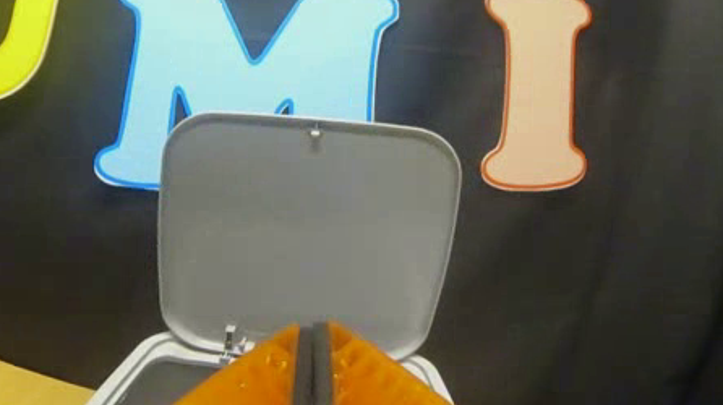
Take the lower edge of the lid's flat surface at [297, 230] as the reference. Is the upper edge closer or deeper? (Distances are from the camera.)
Closer

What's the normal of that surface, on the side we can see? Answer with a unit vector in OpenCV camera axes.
(0.16, 0.29, -0.94)

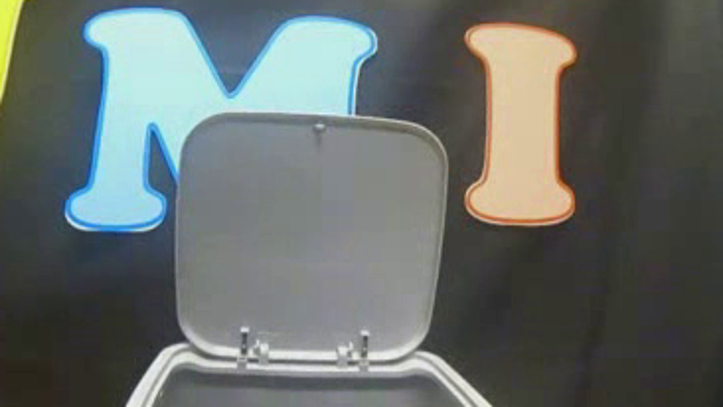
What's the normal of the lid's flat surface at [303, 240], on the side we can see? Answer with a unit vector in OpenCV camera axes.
(0.25, 0.11, -0.96)

